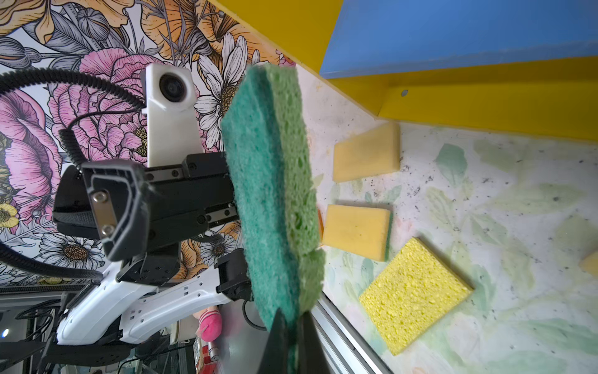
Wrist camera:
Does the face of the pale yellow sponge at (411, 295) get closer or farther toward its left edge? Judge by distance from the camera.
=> farther
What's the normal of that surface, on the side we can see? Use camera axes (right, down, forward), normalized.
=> x=-0.79, y=-0.20, z=-0.58
